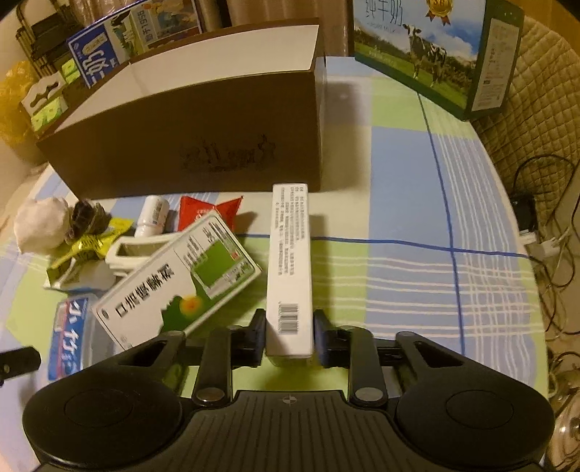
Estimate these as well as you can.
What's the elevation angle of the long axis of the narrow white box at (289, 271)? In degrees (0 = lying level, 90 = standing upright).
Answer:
1°
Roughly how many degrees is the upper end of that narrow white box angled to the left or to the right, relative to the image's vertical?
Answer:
0°
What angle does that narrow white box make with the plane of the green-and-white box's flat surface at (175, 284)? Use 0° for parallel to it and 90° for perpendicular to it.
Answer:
26°
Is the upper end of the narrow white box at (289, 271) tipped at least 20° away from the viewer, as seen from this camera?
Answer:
yes
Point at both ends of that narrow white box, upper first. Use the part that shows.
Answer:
(288, 183) and (289, 358)
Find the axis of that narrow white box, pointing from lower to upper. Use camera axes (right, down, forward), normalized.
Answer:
[-0.01, -0.80, 0.59]
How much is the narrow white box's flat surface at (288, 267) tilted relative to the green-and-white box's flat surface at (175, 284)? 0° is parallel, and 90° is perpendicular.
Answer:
35°
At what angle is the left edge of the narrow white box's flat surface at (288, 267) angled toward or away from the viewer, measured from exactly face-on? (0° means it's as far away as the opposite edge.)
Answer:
away by 5°
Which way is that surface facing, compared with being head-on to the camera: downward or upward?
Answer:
up
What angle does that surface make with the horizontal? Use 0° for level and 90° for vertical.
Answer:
3°
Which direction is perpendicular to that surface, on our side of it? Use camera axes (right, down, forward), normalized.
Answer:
[-0.07, -0.59, -0.80]
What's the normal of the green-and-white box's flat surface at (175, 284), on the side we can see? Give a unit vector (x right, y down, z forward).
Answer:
[0.32, -0.15, -0.94]
